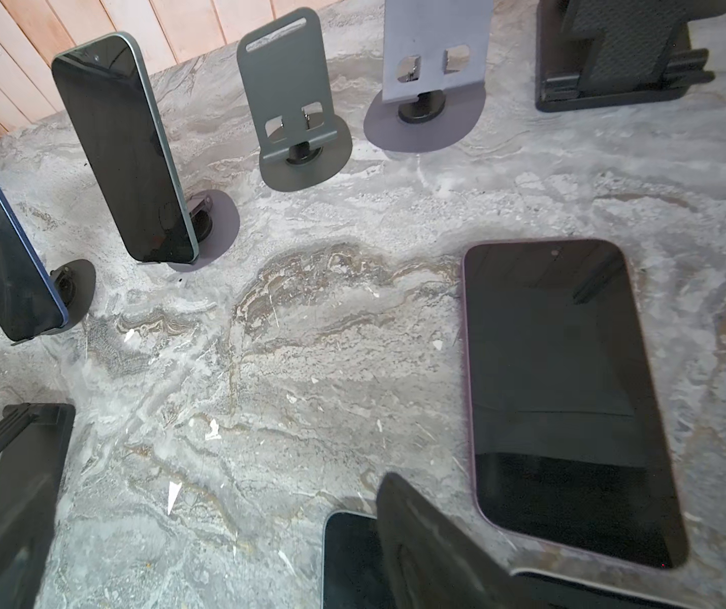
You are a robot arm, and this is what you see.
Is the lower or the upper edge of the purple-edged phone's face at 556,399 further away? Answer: Upper
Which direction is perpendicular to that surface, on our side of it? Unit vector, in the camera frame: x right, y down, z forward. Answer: [-0.02, -0.37, -0.93]
